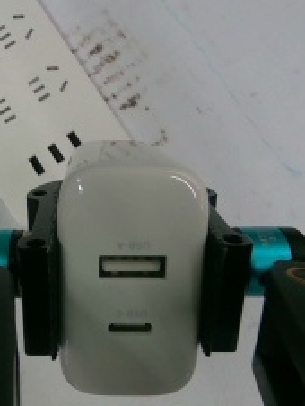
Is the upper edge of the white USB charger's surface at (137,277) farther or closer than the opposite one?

Closer

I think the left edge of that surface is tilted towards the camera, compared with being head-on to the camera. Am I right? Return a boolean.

True

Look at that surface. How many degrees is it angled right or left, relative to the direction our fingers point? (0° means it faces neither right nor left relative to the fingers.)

Left by 1 degree

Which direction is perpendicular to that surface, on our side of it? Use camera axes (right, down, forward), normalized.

[0.17, 0.26, -0.95]

